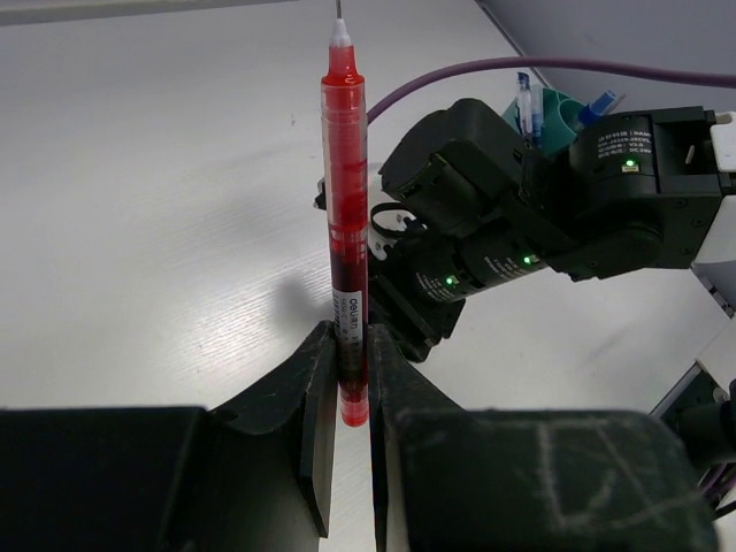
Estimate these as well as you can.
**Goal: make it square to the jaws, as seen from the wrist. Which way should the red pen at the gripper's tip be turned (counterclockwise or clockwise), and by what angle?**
0 deg

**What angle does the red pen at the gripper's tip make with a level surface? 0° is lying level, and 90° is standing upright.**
57 deg

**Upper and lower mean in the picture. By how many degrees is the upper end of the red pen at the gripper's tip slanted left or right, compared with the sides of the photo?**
2 deg left

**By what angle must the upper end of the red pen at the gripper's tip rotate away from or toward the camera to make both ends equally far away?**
Turn it 37 deg away from the camera

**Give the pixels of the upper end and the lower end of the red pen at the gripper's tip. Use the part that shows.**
<340, 0> and <356, 426>

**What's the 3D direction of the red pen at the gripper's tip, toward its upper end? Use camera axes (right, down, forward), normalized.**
x=-0.01, y=-0.81, z=-0.59

